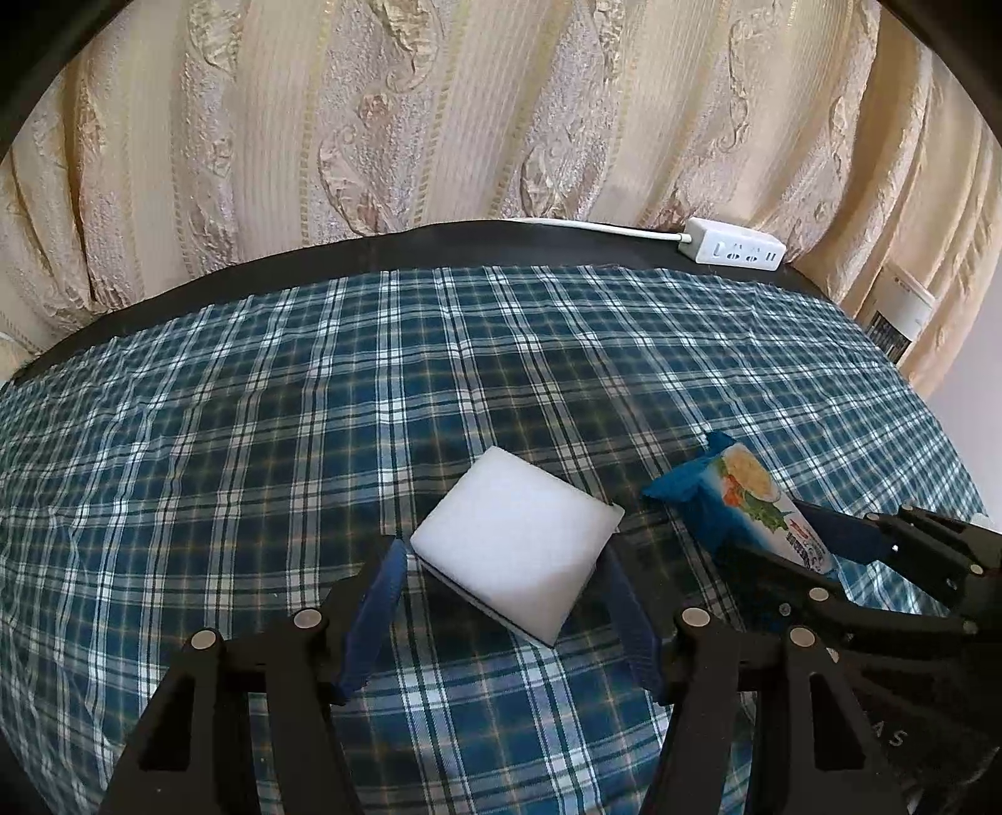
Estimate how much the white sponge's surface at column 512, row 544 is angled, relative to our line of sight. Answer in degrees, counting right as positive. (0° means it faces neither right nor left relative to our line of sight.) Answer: 2
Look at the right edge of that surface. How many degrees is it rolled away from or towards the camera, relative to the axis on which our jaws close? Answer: 0 deg
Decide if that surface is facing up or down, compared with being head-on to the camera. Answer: up
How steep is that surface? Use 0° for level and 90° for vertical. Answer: 5 deg
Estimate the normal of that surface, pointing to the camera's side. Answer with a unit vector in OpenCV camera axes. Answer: (0.01, -0.66, -0.75)
